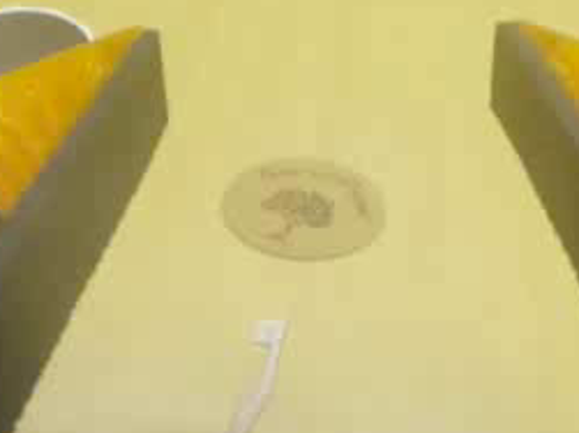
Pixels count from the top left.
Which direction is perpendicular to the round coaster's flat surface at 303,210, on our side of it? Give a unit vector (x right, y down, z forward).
[0.10, -0.53, -0.84]
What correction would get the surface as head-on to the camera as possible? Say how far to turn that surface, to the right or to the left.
turn it 7° left
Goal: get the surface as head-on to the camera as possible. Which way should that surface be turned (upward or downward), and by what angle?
turn it 33° down
